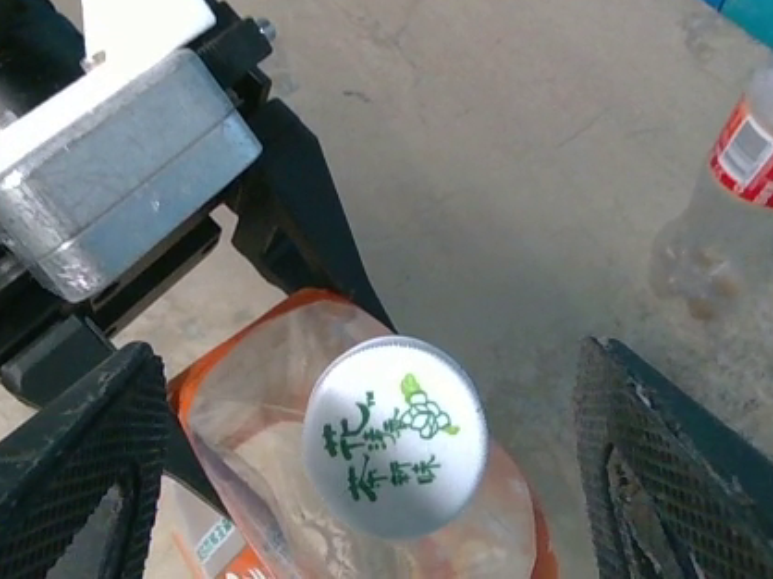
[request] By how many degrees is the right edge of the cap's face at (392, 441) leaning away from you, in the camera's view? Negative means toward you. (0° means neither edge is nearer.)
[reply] 3
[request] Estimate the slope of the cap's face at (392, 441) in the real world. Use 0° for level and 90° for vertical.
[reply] 27°
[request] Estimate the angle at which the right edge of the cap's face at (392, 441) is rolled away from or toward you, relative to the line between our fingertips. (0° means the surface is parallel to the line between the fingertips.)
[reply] 2° away from me
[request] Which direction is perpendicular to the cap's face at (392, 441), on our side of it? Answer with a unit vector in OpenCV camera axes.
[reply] (0.05, -0.04, -1.00)
